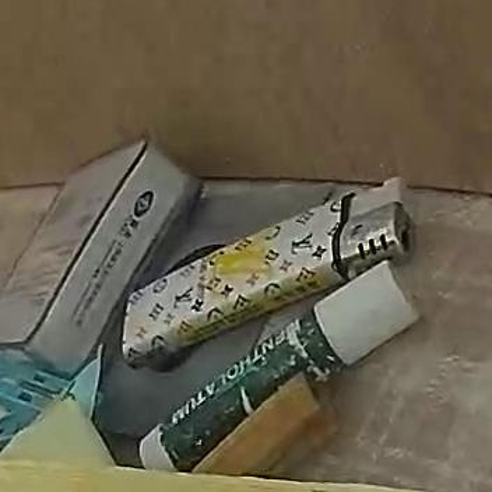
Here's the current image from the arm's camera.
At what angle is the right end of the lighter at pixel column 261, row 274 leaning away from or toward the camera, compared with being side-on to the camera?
toward the camera by 26°
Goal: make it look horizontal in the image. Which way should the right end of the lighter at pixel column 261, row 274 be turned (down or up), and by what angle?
turn it down by 24°
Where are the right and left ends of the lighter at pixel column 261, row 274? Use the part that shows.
column 411, row 213 and column 117, row 345
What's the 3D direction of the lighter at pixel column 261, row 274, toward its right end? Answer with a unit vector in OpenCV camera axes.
x=0.83, y=-0.34, z=-0.44
